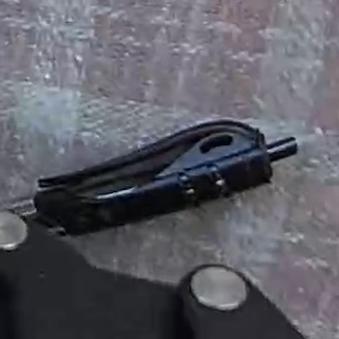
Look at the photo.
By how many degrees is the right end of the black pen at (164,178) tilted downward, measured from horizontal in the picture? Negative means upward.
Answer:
-17
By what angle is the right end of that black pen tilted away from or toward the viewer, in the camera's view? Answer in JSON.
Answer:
{"direction": "toward", "degrees": 6}
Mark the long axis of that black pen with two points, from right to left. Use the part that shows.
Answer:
(294,134) and (30,214)
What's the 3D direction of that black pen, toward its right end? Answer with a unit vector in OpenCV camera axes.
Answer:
[0.96, -0.26, -0.09]
